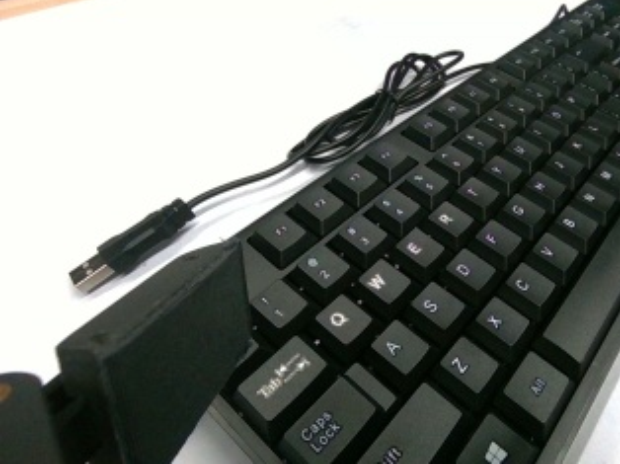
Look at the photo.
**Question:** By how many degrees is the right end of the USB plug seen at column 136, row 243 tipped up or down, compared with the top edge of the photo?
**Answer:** 36° up

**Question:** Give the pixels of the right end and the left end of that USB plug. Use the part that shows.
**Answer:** column 188, row 205 and column 77, row 286

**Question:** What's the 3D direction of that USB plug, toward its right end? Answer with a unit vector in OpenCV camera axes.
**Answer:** [0.71, -0.65, 0.29]

